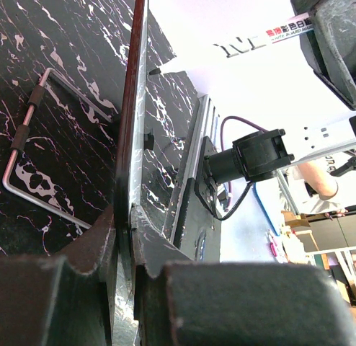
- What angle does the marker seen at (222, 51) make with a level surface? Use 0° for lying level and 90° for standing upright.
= 59 degrees
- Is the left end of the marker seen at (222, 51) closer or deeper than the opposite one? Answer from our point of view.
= closer
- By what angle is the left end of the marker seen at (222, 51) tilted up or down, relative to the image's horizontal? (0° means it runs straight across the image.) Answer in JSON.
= {"direction": "down", "degrees": 17}
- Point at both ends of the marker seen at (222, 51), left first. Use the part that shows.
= (149, 74) and (312, 22)
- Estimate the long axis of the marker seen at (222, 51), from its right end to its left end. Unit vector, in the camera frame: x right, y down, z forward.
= x=-0.95, y=0.28, z=-0.11
